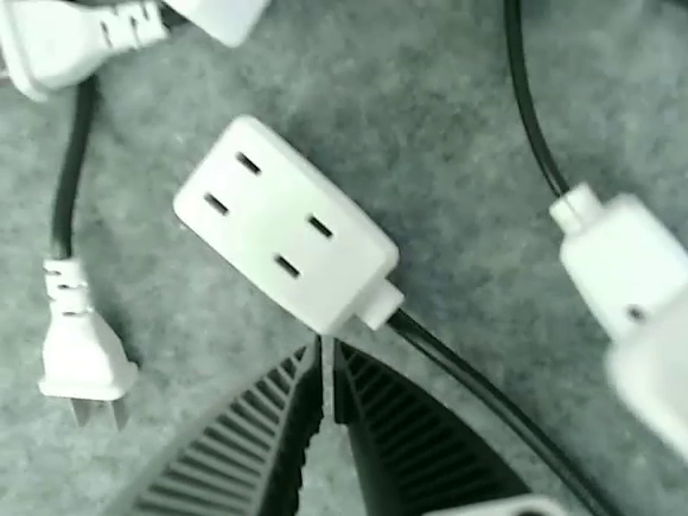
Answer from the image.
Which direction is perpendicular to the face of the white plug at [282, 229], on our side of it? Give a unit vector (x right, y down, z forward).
(-0.14, 0.19, -0.97)
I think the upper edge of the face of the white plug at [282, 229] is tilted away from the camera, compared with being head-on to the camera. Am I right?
No.
